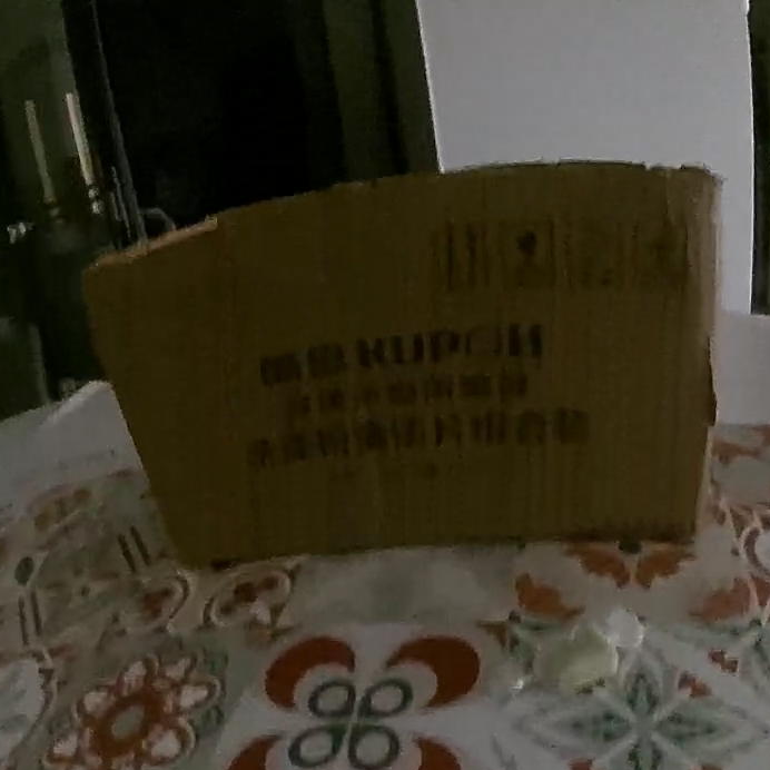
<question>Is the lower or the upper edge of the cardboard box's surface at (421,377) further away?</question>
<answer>Lower</answer>
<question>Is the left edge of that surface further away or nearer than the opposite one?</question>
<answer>Further away</answer>
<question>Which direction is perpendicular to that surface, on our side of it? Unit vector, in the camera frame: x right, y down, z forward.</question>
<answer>x=-0.18, y=0.37, z=-0.91</answer>
